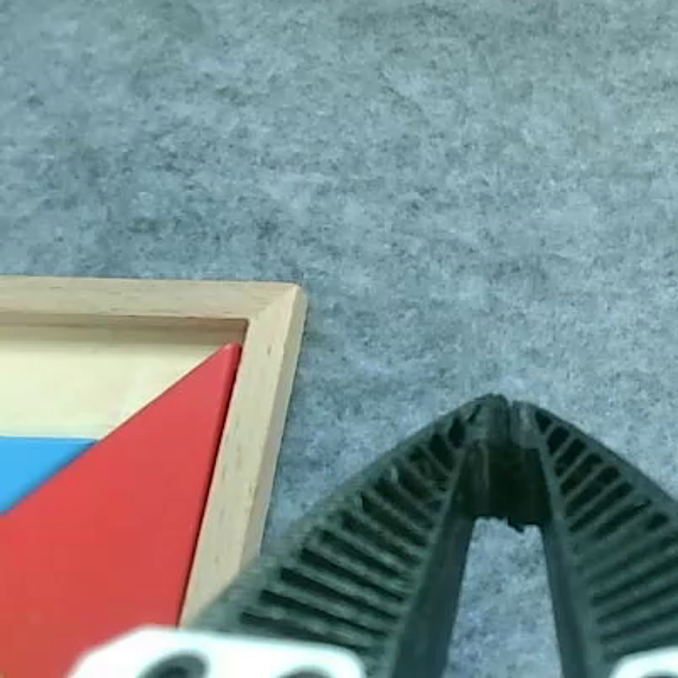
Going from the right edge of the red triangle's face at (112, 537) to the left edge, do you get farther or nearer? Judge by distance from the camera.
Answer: farther
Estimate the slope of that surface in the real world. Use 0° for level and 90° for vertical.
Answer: 2°
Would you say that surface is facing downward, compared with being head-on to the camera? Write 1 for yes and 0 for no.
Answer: 0
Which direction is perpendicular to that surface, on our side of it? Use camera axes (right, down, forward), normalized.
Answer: [-0.24, -0.36, -0.90]
